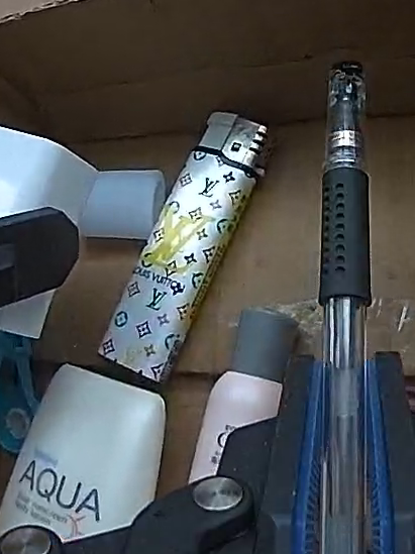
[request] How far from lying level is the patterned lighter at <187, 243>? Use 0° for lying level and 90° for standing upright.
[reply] 1°
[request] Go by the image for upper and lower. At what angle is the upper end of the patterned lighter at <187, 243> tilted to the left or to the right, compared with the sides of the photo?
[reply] to the right by 27°
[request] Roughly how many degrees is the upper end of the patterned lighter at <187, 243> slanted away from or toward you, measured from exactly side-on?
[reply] away from me by 8°
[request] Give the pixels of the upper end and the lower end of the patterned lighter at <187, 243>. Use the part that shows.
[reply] <251, 120> and <126, 369>
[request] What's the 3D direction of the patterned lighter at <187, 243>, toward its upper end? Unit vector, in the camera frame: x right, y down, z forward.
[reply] (0.44, -0.89, 0.09)
